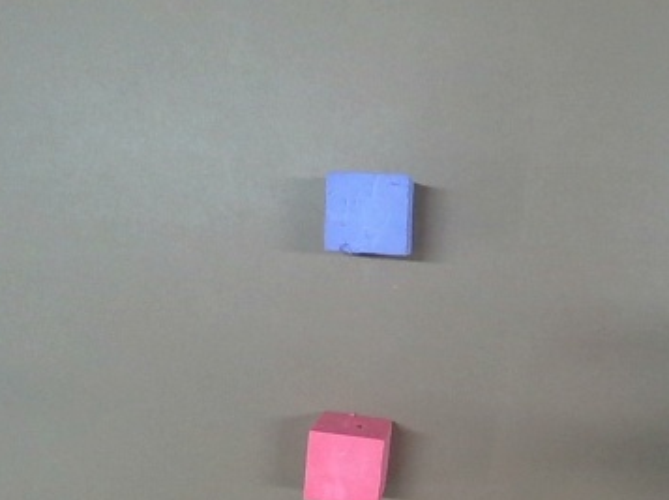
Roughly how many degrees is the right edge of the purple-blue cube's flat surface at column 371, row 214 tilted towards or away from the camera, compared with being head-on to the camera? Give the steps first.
Normal (right, down, forward): (-0.13, -0.01, -0.99)
Result: 5° towards the camera
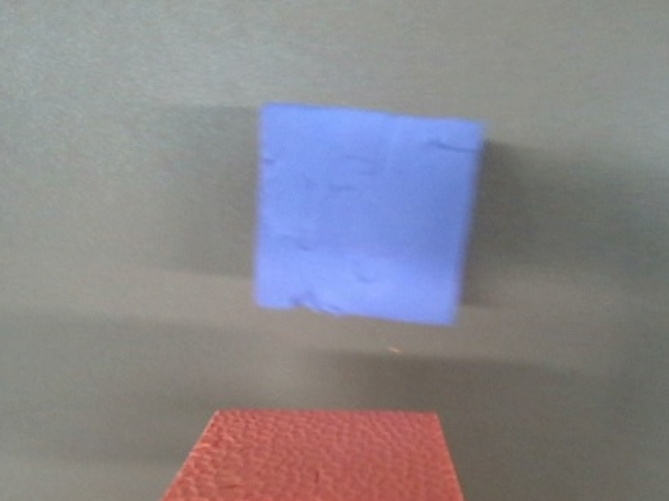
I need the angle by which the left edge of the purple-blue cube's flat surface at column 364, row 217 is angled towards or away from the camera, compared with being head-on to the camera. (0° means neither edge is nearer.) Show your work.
Normal (right, down, forward): (0.01, 0.14, -0.99)
Result: 3° towards the camera
